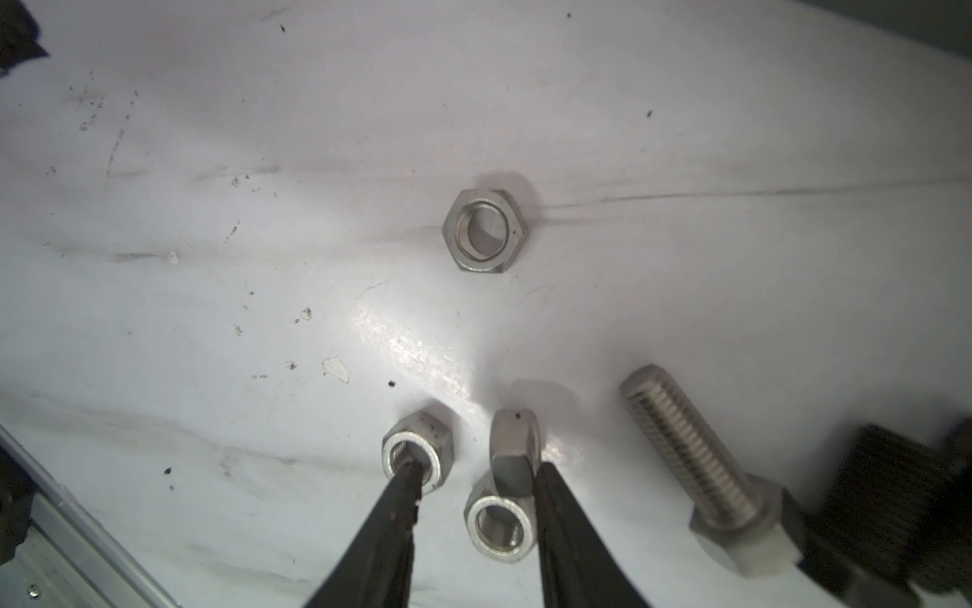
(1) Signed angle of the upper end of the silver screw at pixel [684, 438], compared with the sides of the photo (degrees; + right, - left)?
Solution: -35
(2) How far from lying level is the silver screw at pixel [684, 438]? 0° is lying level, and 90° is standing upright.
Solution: 10 degrees
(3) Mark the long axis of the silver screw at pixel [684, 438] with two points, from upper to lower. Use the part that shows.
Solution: [636, 371] and [744, 525]
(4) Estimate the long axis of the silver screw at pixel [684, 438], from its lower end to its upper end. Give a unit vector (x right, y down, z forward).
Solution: [-0.55, -0.82, 0.17]
